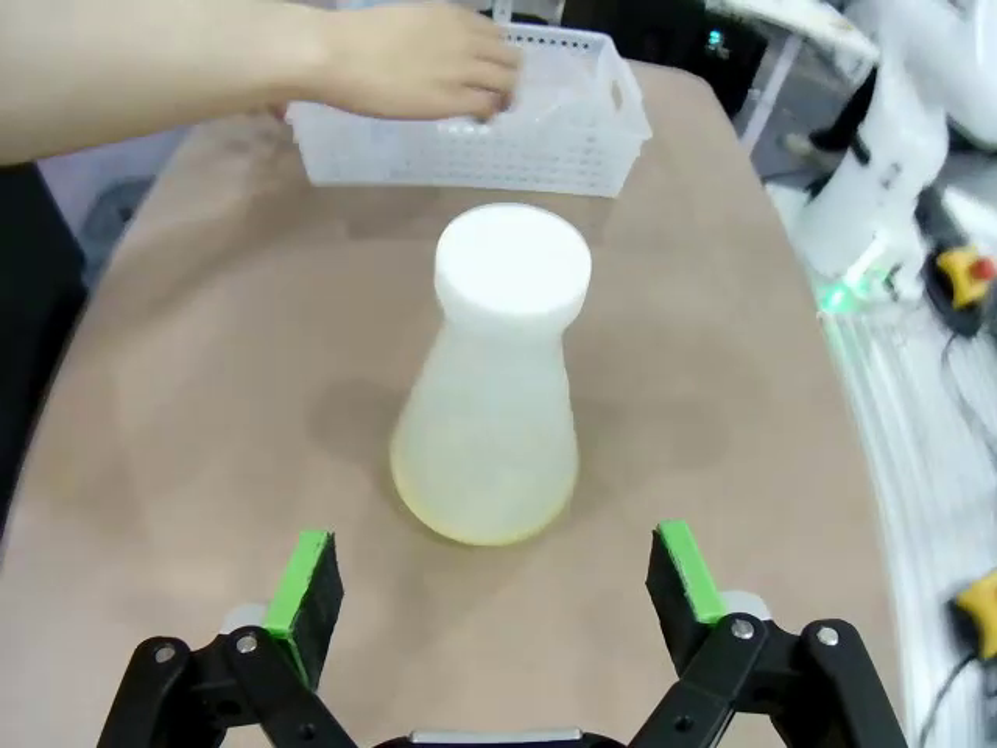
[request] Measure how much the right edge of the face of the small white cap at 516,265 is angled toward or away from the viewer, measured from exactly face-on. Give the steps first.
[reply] Normal (right, down, forward): x=0.11, y=-0.47, z=-0.87
Result: 10 degrees away from the viewer
